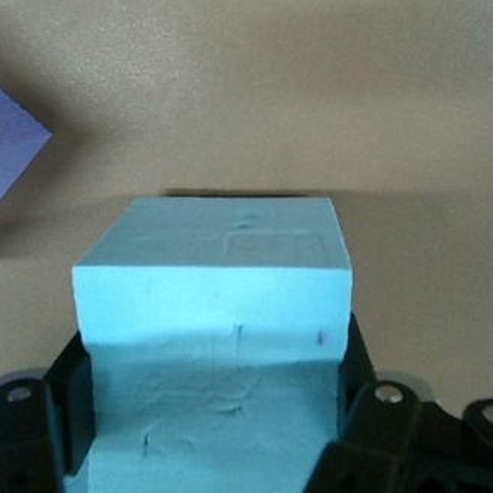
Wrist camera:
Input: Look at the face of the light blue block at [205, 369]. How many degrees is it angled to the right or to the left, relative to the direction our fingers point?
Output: 2 degrees left
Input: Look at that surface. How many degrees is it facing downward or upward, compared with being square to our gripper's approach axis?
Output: 4 degrees down
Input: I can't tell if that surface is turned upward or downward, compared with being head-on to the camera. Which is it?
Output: Down
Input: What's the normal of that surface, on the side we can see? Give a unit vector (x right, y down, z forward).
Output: (-0.05, 0.34, -0.94)
